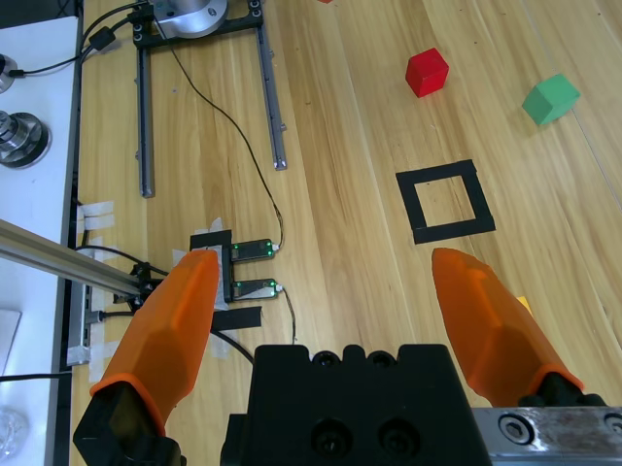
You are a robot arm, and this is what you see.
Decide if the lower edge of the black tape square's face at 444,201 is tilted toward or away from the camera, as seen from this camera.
Toward the camera.

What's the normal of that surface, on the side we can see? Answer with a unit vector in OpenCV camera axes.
(-0.09, -0.33, -0.94)

